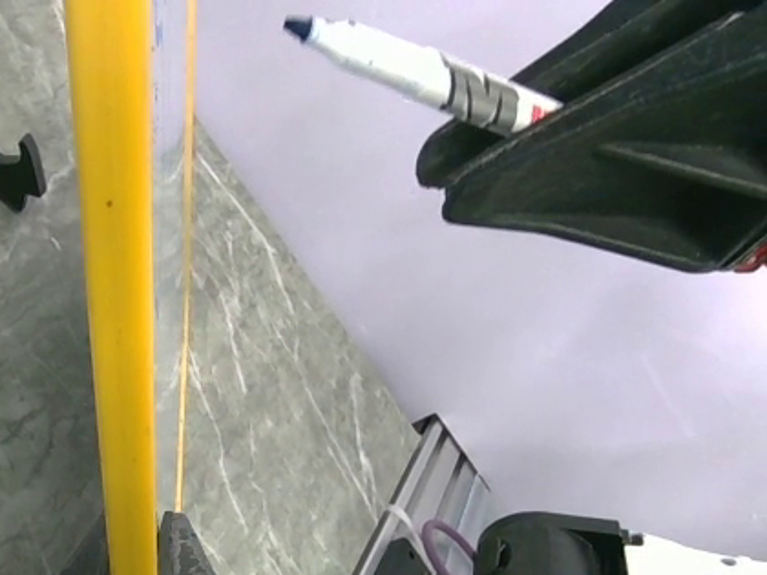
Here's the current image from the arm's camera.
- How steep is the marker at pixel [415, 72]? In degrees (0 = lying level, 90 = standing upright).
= 15°
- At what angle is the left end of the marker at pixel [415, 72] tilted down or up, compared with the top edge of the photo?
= 22° up
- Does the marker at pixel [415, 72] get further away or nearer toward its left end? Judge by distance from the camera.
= nearer
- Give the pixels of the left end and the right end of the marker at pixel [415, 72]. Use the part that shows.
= [285, 21] and [549, 126]
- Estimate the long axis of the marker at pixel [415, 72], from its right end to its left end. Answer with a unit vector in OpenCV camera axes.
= (-0.73, -0.17, -0.66)
